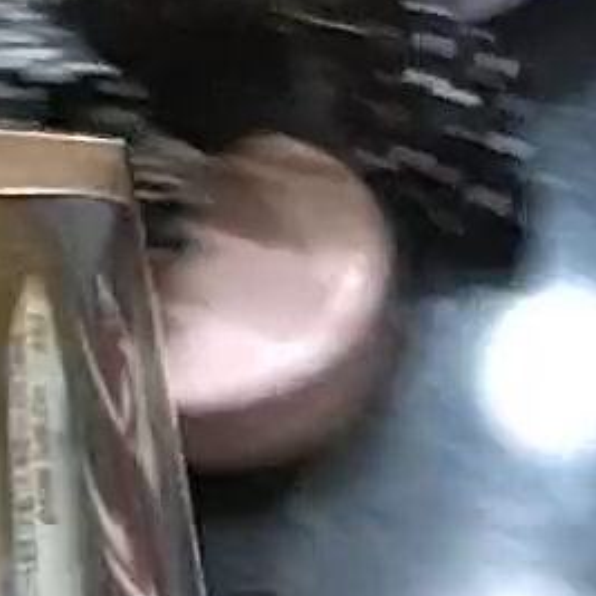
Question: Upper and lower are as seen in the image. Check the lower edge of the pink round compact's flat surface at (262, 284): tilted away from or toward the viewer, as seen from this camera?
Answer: Toward

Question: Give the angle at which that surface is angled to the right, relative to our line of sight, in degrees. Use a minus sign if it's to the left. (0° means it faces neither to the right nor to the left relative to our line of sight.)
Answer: -10

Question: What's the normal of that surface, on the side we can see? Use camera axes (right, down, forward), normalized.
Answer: [-0.12, -0.53, -0.84]

